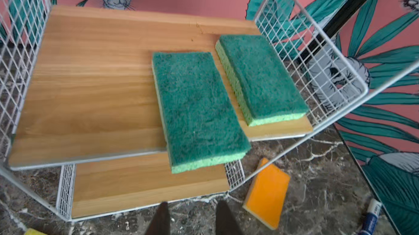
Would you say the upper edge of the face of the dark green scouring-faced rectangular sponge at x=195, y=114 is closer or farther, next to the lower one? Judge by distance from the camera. Farther
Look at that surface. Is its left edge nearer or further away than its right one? Nearer
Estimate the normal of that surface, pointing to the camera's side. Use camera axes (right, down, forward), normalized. (0.29, -0.50, -0.81)
